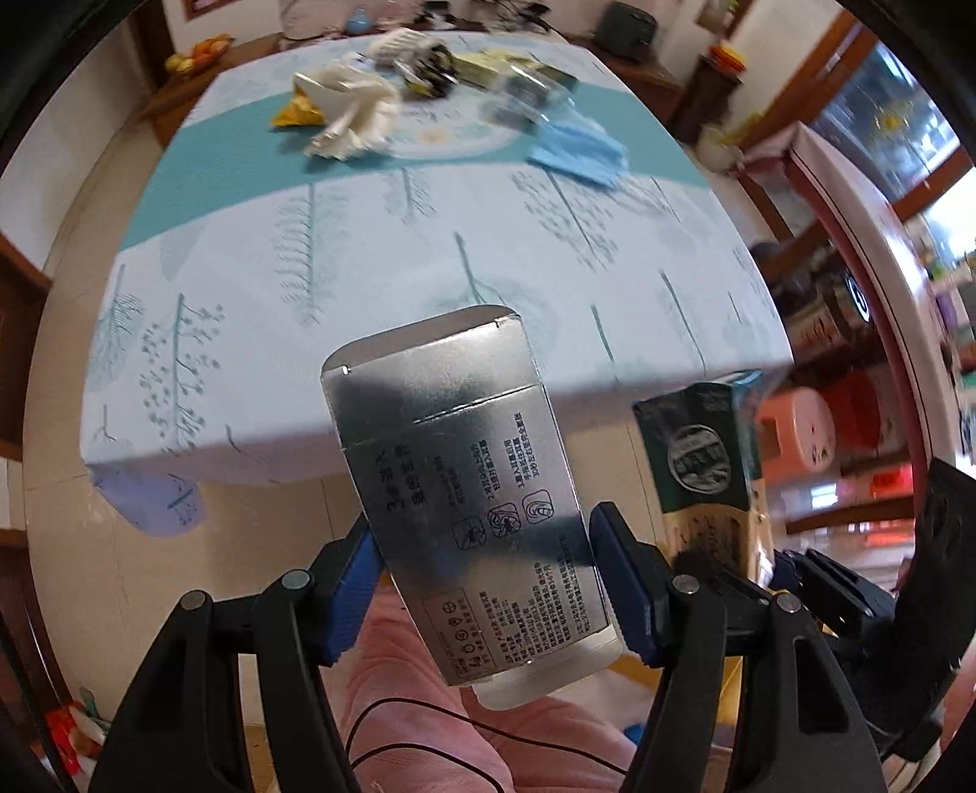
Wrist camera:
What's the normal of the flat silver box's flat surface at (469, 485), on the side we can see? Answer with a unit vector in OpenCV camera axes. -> [0.14, -0.03, -0.99]
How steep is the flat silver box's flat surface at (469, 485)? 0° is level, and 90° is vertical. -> 15 deg
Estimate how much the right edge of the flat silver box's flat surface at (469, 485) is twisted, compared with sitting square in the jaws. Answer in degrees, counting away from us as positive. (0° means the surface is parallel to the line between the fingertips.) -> 7
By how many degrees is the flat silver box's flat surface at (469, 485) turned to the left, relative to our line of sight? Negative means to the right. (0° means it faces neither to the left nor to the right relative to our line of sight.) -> -5
